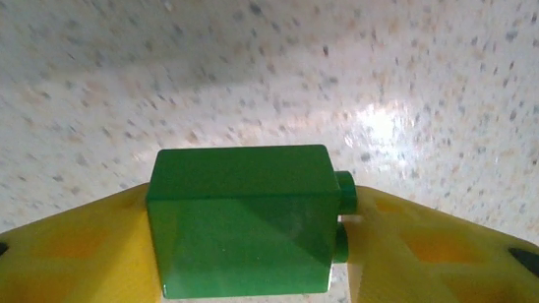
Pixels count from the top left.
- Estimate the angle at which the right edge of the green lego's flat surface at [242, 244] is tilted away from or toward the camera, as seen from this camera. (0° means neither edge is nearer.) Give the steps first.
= Normal (right, down, forward): x=0.10, y=0.59, z=-0.80
Result: Away from the camera by 4°.
